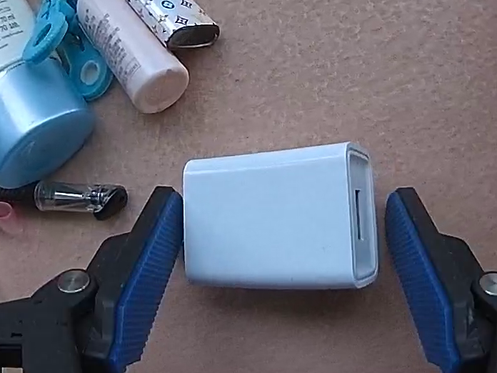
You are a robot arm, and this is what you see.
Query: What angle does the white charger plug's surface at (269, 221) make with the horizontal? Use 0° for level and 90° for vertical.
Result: 11 degrees
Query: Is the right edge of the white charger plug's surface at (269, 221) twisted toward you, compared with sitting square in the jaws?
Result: Yes
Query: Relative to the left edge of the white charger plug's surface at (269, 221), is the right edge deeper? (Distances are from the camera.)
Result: No
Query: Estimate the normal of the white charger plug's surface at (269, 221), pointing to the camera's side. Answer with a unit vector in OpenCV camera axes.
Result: x=-0.40, y=-0.04, z=-0.92
